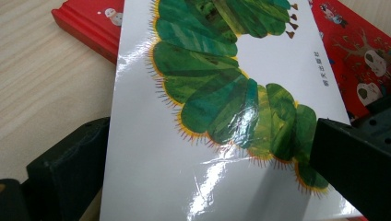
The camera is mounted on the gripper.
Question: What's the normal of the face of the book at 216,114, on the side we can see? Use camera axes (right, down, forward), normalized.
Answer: (0.28, -0.34, -0.90)

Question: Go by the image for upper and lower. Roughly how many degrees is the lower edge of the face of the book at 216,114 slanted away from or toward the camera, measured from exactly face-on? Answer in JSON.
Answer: {"direction": "toward", "degrees": 20}

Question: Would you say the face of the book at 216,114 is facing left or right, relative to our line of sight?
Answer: right

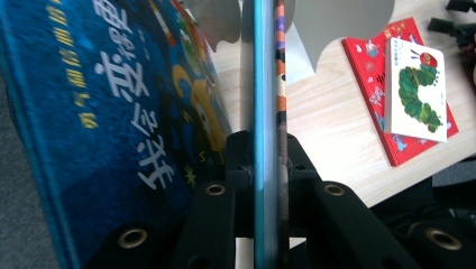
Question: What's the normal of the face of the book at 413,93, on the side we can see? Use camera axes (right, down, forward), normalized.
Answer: (0.25, -0.13, -0.96)

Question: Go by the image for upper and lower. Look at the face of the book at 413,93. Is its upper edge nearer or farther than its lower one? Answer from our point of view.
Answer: farther

